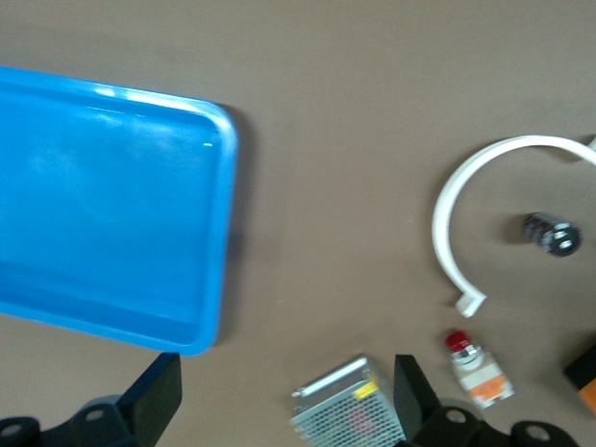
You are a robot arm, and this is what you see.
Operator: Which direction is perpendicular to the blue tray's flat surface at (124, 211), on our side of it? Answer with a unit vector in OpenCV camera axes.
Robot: x=-0.15, y=0.22, z=-0.96
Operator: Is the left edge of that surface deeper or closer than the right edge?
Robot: Deeper.
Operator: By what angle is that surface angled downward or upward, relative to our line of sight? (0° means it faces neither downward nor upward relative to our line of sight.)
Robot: Down by 13 degrees.
